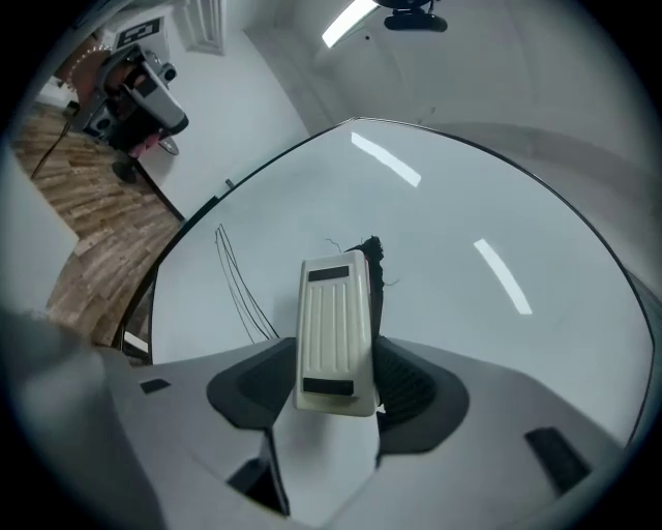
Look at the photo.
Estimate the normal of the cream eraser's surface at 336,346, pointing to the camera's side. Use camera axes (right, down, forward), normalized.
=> [-0.28, -0.48, -0.83]
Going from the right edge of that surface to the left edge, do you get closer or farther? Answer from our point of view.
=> Farther.
